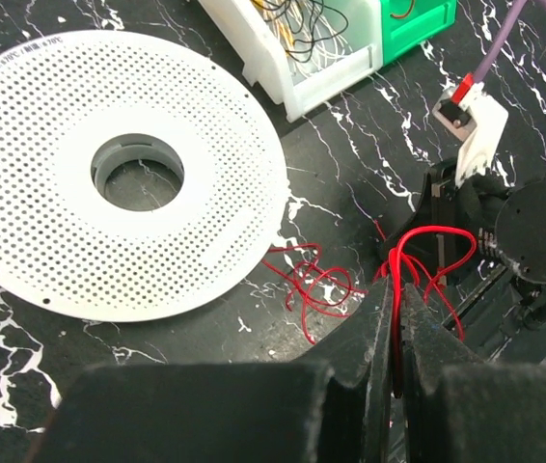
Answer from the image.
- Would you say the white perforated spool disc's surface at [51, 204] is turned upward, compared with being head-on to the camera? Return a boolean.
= true
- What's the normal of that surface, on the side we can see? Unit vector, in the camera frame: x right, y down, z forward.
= x=0.20, y=-0.14, z=-0.97
